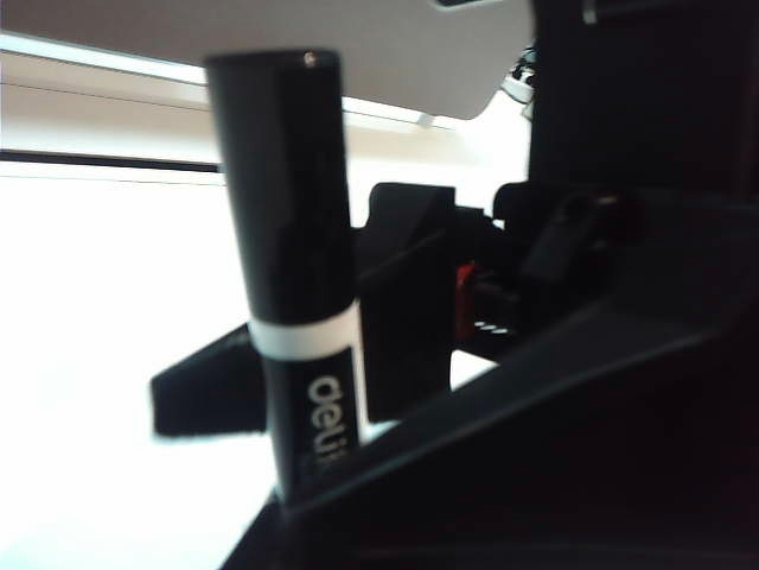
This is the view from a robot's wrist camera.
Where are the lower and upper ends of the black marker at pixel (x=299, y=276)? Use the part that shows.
(x=325, y=492) and (x=271, y=51)
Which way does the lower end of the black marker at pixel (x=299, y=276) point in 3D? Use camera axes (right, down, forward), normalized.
(0.04, 0.88, 0.47)
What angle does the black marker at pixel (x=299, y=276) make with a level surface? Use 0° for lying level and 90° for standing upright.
60°.
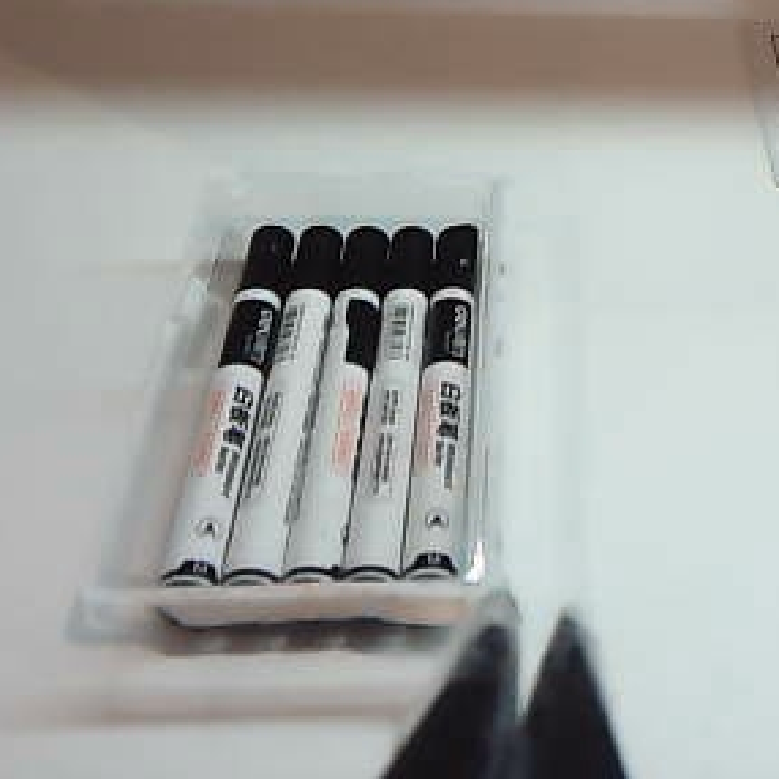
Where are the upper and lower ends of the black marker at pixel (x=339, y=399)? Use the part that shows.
(x=370, y=227) and (x=306, y=582)
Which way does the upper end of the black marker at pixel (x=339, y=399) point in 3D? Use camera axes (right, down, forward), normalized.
(0.09, -0.76, 0.64)
